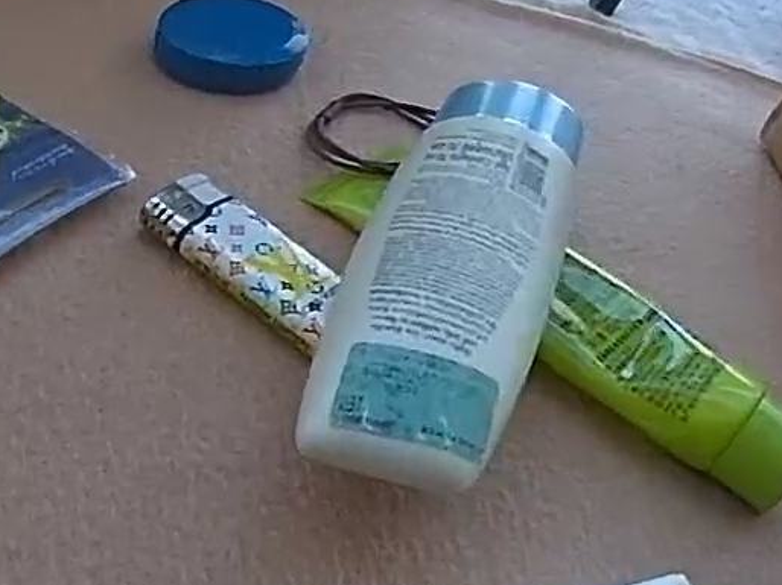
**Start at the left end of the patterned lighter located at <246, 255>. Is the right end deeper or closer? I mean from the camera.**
Closer

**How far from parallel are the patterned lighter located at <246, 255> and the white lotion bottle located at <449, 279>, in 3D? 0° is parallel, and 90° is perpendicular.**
64 deg

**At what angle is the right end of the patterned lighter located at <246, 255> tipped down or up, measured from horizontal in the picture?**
Down by 39 deg

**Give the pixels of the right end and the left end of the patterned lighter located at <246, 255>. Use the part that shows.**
<332, 325> and <158, 187>

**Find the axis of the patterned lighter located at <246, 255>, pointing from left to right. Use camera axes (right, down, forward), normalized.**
x=0.73, y=0.60, z=-0.32

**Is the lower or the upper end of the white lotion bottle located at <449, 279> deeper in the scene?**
Upper

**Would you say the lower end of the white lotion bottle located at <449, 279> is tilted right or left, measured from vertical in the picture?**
Left

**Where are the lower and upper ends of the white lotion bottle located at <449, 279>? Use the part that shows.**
<384, 483> and <519, 79>

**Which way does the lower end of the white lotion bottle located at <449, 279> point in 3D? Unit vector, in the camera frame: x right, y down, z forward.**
x=-0.25, y=0.67, z=-0.70

